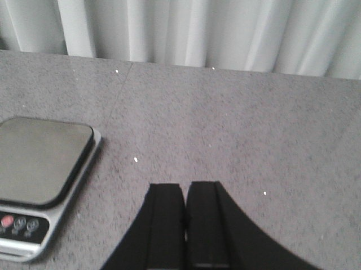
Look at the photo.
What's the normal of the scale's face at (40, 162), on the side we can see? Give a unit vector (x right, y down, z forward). x=0.07, y=-0.72, z=-0.69
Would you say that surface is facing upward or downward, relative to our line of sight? Up
